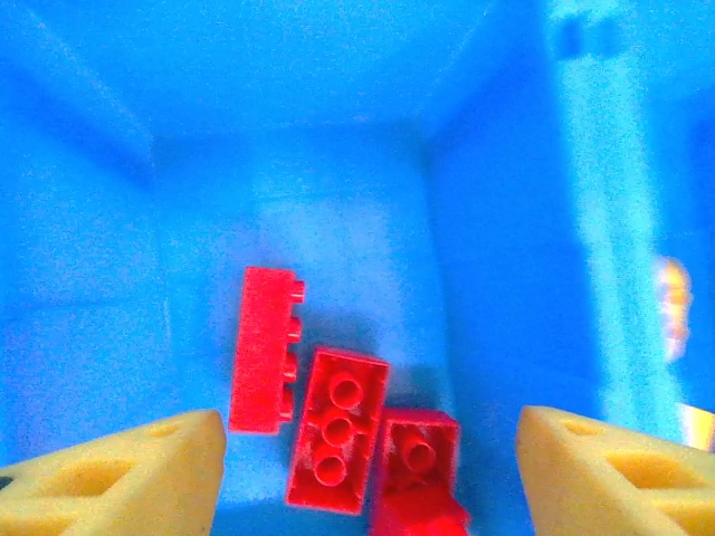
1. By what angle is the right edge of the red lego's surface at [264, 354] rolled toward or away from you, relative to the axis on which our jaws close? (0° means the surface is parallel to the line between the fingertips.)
Away from me by 7°.
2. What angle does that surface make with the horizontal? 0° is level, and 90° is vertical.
2°.
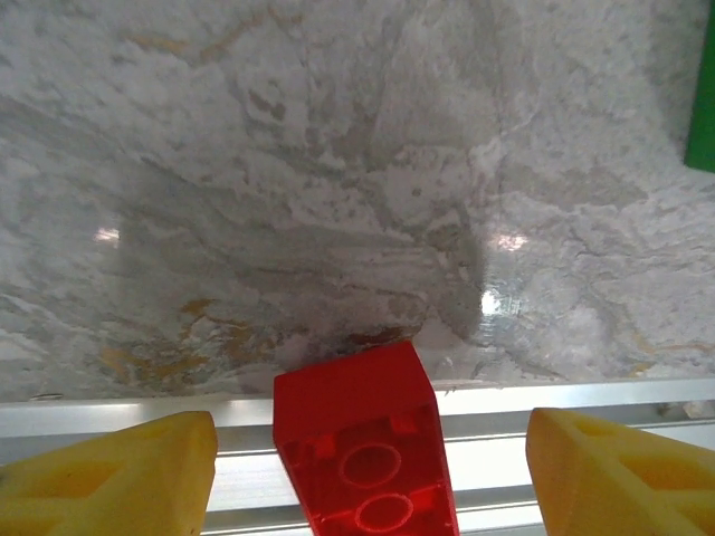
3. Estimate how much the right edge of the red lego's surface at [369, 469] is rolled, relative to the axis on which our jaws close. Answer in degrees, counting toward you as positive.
-11
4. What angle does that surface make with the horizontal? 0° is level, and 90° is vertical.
1°.
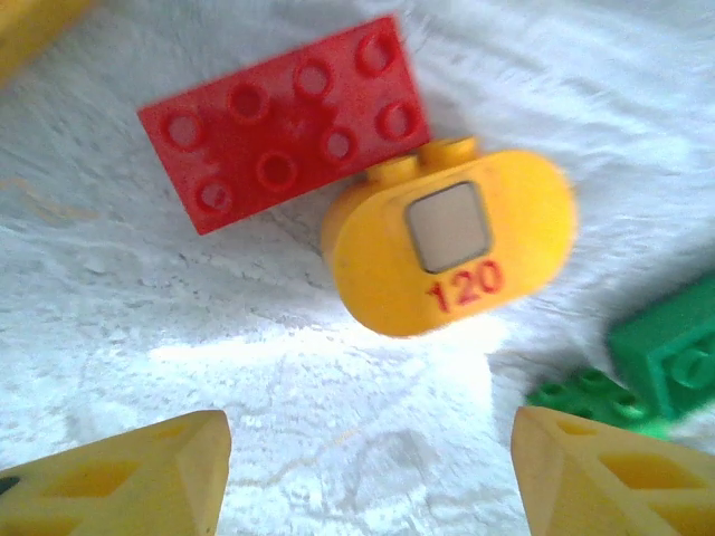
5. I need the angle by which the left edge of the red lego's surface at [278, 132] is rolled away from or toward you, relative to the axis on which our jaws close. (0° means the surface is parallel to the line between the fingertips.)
Toward me by 12°.
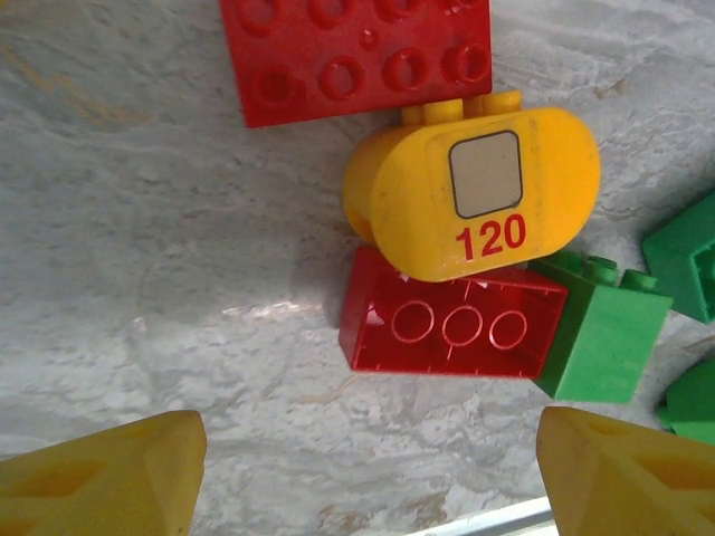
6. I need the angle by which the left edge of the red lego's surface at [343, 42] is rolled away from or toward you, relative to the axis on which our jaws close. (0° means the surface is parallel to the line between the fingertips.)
Toward me by 16°.
